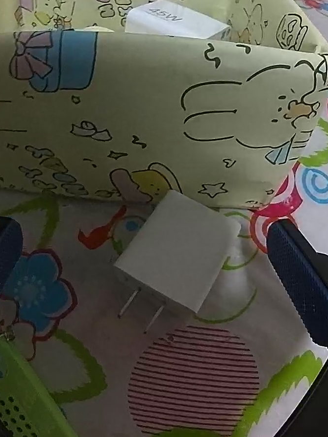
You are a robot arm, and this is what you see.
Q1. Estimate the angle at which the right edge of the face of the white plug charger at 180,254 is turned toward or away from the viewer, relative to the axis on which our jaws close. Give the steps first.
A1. Normal (right, down, forward): (0.10, -0.43, -0.90)
Line between the fingertips: (1.00, -0.01, 0.07)
Result: 2 deg away from the viewer

